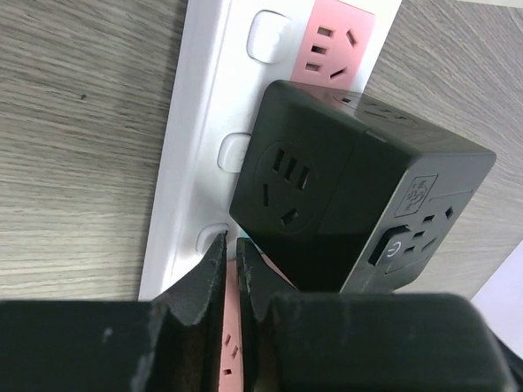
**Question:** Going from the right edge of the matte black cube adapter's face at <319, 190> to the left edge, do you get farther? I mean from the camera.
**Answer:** Yep.

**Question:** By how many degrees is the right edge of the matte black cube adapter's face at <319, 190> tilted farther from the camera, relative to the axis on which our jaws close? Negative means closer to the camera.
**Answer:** -52

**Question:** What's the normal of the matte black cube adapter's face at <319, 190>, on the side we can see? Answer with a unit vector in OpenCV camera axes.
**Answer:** x=-0.74, y=0.09, z=-0.67

